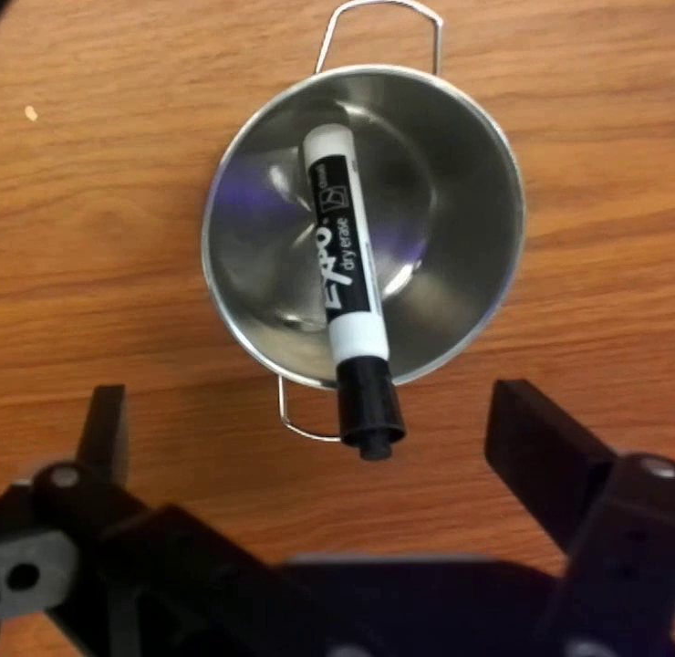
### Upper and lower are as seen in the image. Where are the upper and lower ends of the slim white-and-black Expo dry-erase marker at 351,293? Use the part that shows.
324,124 and 377,461

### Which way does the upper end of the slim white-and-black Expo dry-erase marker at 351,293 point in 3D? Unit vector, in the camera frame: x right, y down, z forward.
x=-0.13, y=-0.92, z=0.37

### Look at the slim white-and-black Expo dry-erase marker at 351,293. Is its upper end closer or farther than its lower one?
Farther.

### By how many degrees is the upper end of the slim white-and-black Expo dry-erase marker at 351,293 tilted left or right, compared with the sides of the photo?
Left by 9°.

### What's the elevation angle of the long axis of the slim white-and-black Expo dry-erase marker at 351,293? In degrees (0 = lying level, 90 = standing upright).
38°.

